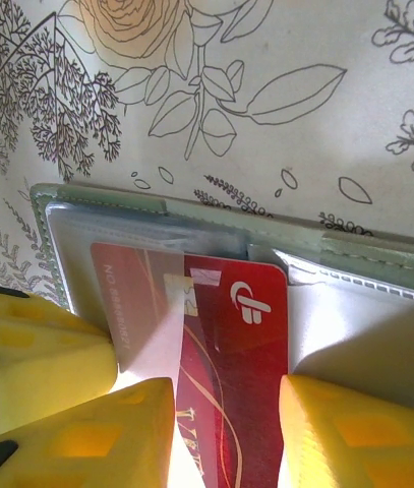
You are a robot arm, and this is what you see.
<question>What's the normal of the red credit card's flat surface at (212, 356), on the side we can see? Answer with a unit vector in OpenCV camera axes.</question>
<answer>x=-0.54, y=0.35, z=-0.77</answer>
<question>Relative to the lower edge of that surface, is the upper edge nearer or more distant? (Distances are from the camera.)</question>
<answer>Nearer.</answer>
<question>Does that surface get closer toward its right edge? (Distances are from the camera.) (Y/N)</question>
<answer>Y</answer>
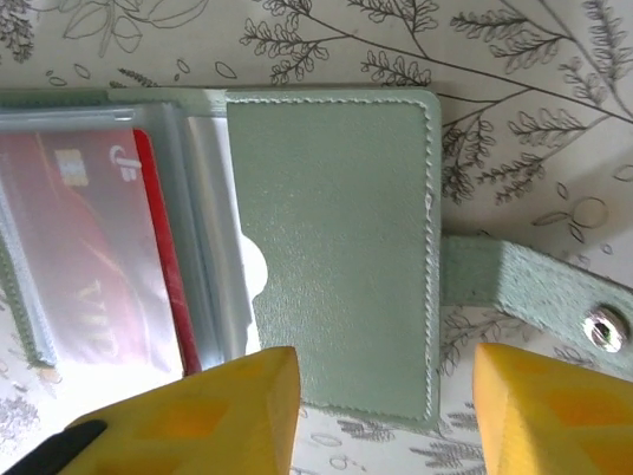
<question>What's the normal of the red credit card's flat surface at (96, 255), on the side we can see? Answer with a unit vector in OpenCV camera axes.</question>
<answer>x=-0.30, y=0.43, z=-0.85</answer>
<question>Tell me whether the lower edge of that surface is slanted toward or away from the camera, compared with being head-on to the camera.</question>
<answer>Away from the camera.</answer>
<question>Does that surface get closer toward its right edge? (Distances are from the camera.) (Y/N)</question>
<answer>Y</answer>
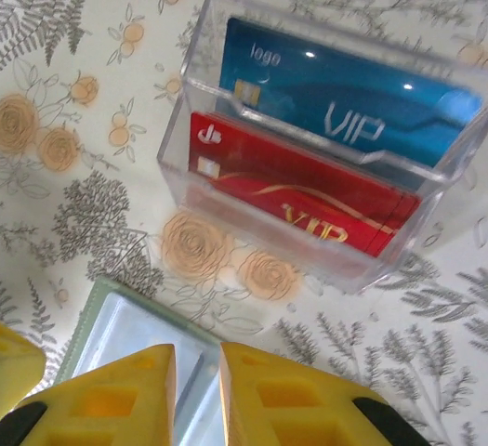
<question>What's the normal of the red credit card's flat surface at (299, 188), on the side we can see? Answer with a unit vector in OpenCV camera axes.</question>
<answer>x=-0.39, y=0.59, z=-0.70</answer>
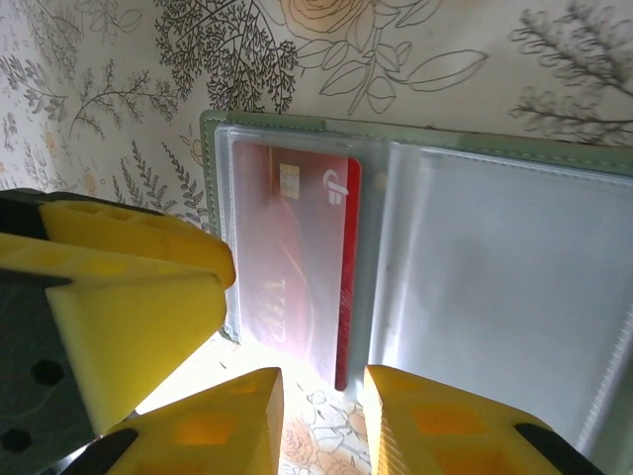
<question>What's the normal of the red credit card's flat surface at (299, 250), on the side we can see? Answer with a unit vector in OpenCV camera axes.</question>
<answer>x=-0.61, y=0.32, z=-0.72</answer>
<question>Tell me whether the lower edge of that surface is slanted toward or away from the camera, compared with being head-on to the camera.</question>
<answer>Away from the camera.</answer>
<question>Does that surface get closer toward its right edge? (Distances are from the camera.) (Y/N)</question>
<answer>Y</answer>
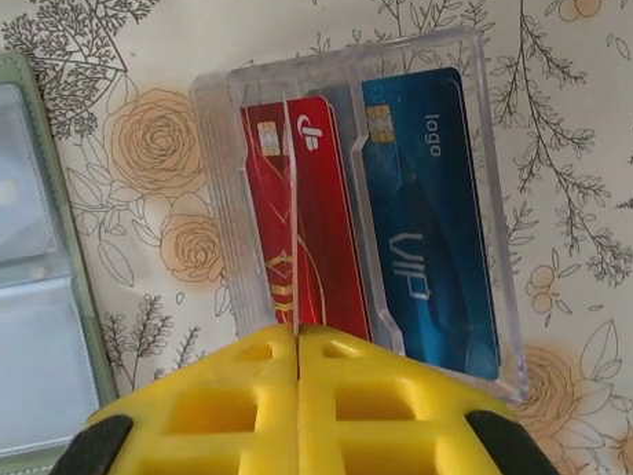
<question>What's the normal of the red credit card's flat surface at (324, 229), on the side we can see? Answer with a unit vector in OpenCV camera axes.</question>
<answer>x=-0.42, y=0.34, z=-0.84</answer>
